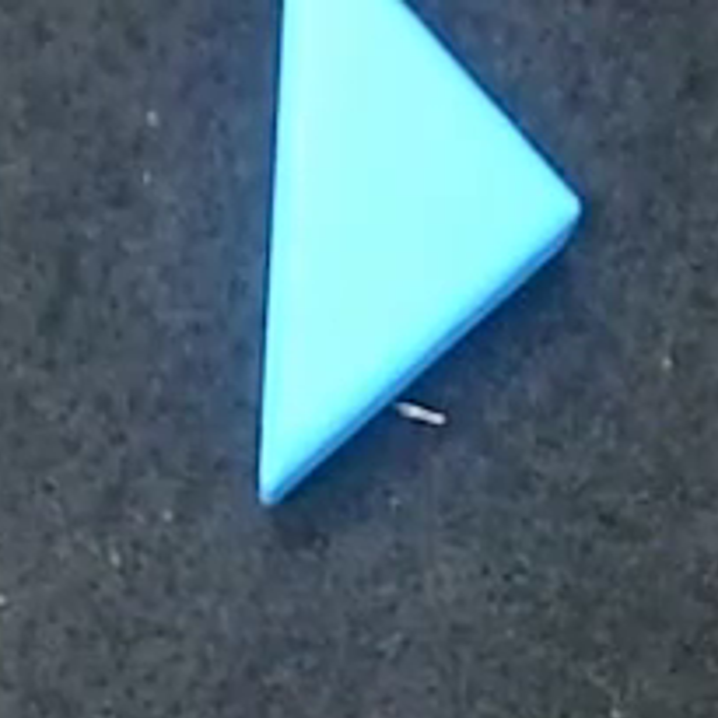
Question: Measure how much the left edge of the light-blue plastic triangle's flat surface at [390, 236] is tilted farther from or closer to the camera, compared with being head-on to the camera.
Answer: 2° closer to the camera.

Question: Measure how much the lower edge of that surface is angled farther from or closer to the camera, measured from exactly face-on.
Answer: 15° closer to the camera.

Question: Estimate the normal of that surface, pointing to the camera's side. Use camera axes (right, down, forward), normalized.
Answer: (0.02, -0.20, -0.98)

